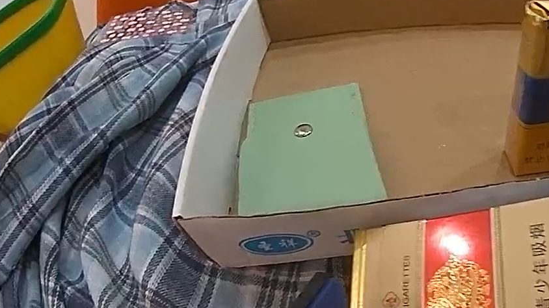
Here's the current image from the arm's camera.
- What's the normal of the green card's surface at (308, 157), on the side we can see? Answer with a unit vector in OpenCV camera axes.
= (-0.25, -0.72, -0.65)
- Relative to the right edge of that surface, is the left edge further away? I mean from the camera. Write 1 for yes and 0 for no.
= 1
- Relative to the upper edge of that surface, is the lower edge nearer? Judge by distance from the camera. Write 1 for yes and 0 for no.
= 1
